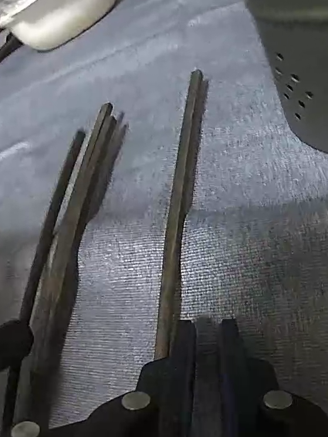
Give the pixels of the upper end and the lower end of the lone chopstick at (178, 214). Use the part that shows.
(200, 70) and (160, 359)
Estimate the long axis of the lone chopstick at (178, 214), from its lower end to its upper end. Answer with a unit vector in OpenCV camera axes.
x=0.13, y=-0.82, z=0.55
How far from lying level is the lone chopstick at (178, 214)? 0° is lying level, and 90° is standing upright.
1 degree
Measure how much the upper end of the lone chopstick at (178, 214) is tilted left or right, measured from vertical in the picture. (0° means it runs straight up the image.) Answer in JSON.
{"direction": "right", "degrees": 8}
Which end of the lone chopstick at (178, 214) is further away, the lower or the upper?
Upper
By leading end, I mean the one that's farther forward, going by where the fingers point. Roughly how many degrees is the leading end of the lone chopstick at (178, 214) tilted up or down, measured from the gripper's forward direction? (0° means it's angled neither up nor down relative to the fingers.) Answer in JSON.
{"direction": "up", "degrees": 44}
